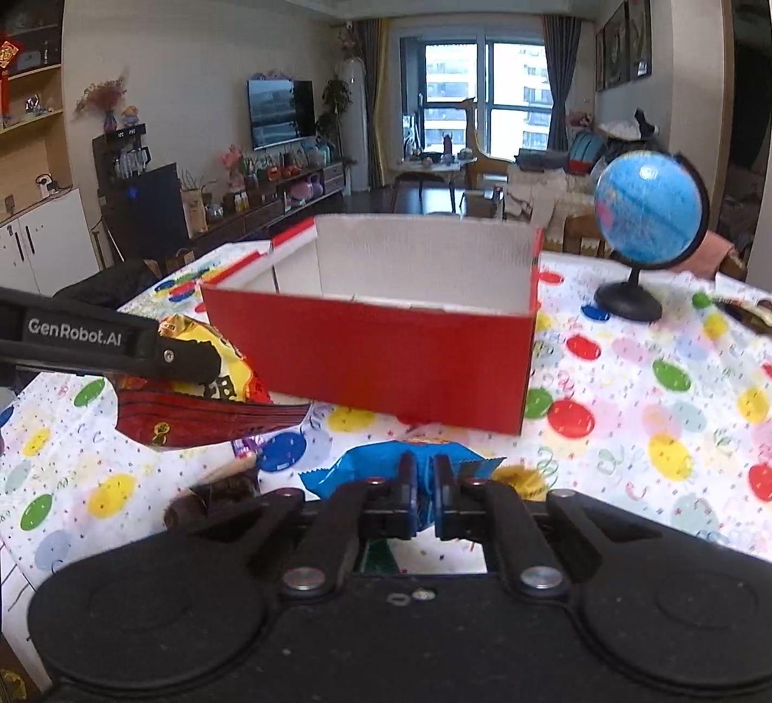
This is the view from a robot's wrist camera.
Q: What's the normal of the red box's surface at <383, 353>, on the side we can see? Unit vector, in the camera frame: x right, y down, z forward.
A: [-0.34, 0.60, -0.73]
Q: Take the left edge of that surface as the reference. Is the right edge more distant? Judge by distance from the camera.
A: no
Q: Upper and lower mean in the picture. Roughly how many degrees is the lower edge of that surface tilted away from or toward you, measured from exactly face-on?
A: away by 40°
